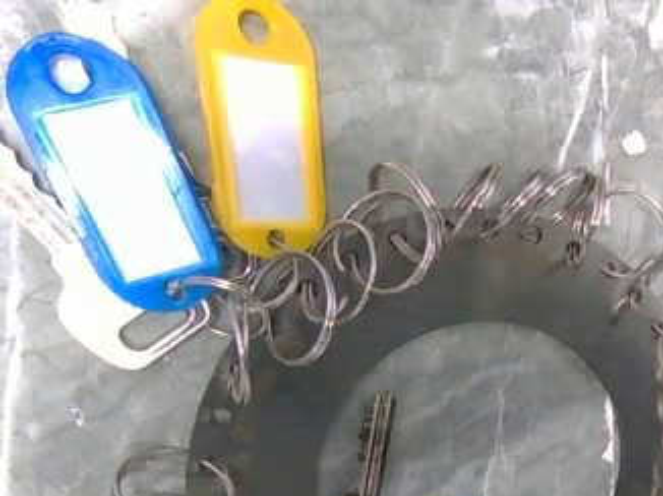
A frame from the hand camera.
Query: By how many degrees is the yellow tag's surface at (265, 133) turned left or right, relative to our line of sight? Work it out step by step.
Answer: Normal (right, down, forward): [0.27, 0.05, -0.96]
Result: Right by 12°.
